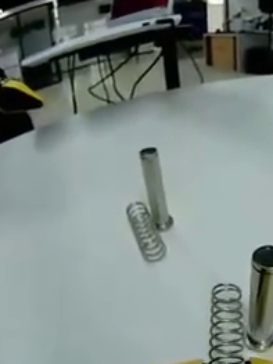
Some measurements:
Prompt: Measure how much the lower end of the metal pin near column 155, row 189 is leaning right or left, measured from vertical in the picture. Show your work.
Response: Ends: lower column 163, row 230; upper column 147, row 148
Result: Right by 11°

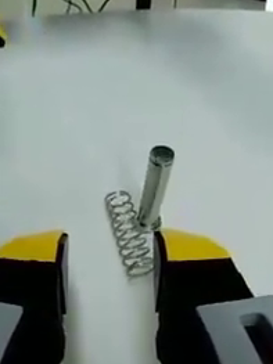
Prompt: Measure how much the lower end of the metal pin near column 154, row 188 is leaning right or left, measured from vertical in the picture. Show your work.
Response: Ends: lower column 145, row 229; upper column 163, row 146
Result: Left by 12°

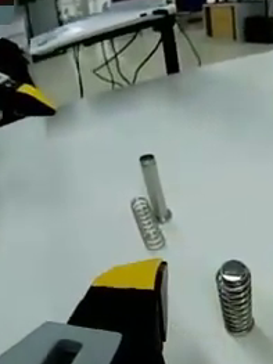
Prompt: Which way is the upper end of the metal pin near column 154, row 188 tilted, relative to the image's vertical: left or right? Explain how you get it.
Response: Ends: upper column 145, row 154; lower column 163, row 222
Result: Left

